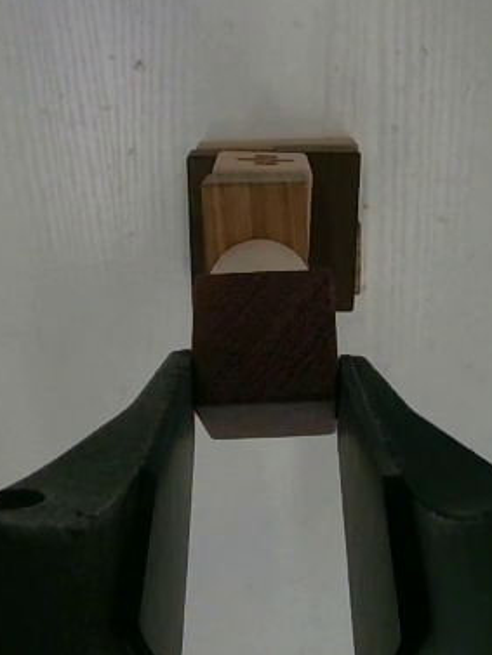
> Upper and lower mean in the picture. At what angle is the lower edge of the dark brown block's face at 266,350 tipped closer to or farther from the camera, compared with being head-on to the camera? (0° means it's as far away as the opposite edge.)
14° closer.
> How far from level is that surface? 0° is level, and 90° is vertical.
40°.
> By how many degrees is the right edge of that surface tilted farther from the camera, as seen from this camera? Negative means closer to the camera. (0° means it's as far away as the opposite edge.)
-3
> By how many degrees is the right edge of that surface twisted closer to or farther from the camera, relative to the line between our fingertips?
2° closer.
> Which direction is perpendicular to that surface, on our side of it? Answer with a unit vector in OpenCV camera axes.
(-0.08, -0.27, -0.96)
